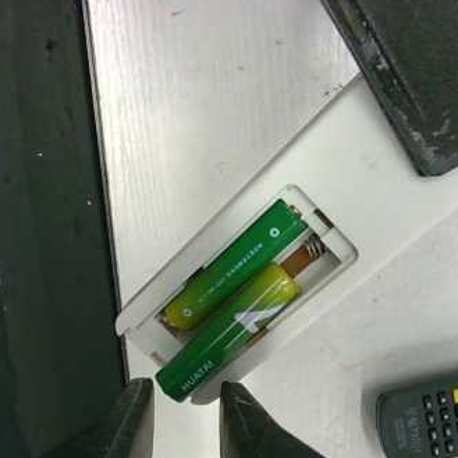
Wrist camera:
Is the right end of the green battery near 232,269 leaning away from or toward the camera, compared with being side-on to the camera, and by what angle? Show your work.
Ends: right 295,211; left 171,326
Axis, left to right (right, down, forward): [0.70, -0.67, -0.26]
Result: 18 deg toward the camera
